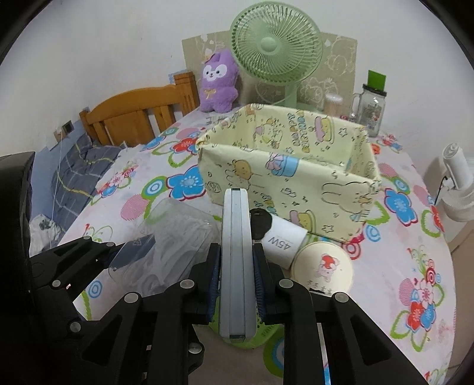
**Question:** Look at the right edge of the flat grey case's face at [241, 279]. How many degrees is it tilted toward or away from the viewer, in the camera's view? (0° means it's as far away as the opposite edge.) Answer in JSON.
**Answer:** {"direction": "toward", "degrees": 1}

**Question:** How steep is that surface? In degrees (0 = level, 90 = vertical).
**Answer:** 7 degrees.

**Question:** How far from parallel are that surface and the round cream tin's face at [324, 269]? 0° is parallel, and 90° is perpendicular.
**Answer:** 8 degrees.

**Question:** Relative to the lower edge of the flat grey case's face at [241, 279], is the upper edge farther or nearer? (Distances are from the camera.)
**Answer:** Farther.

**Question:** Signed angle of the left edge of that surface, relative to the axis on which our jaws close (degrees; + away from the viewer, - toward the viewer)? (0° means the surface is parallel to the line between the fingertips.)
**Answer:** 3

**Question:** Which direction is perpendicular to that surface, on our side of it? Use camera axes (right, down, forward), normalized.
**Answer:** [-0.04, -0.80, -0.60]

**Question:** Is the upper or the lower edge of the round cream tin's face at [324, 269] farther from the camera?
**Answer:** Upper.

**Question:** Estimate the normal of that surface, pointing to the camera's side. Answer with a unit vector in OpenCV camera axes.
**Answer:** [-0.09, -0.70, -0.70]

